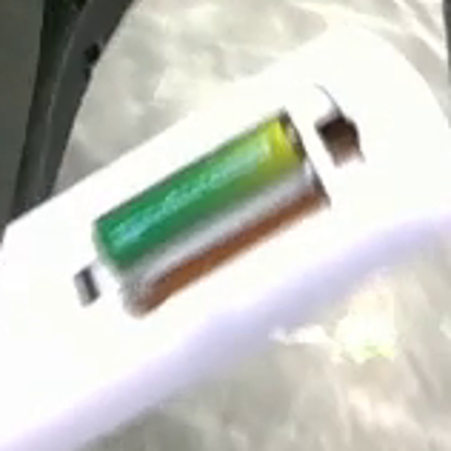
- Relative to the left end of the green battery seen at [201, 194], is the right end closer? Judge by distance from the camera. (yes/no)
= Yes
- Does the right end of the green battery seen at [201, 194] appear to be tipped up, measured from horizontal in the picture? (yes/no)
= Yes
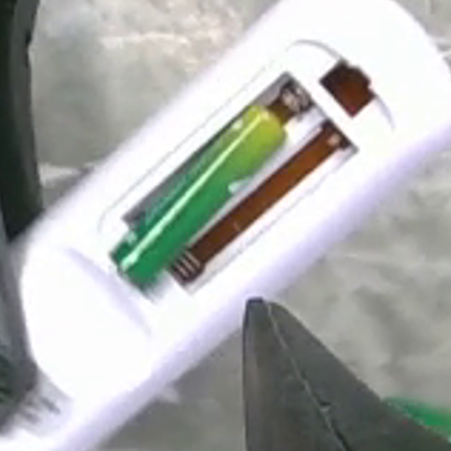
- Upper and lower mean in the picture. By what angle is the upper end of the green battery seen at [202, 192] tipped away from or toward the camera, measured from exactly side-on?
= 7 deg toward the camera
